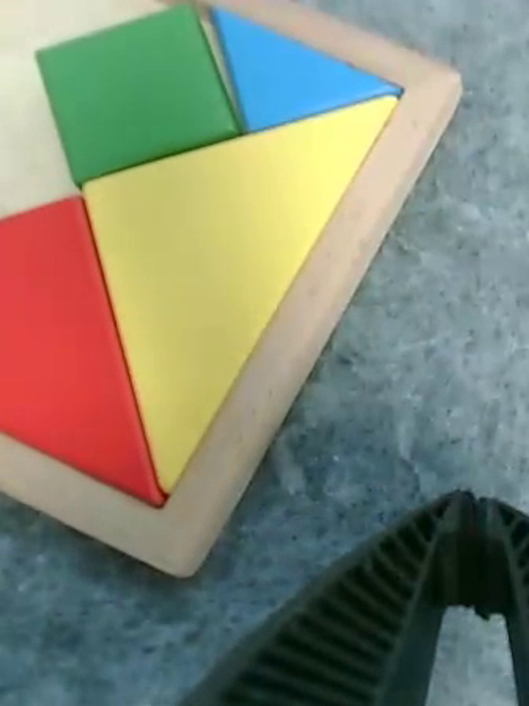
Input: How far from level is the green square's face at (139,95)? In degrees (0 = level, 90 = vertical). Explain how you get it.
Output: Normal (right, down, forward): x=-0.30, y=-0.29, z=-0.91
Up: x=-0.29, y=-0.28, z=-0.91
Result: 0°
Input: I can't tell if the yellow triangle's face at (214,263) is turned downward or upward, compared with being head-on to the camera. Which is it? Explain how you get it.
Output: Normal (right, down, forward): x=-0.27, y=-0.27, z=-0.92
Result: Up
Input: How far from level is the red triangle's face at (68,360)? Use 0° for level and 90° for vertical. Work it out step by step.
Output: Normal (right, down, forward): x=-0.29, y=-0.27, z=-0.92
Up: x=-0.29, y=-0.28, z=-0.91
Result: 1°
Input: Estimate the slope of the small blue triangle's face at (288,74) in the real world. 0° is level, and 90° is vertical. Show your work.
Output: Normal (right, down, forward): x=-0.27, y=-0.30, z=-0.91
Up: x=-0.29, y=-0.28, z=-0.91
Result: 1°
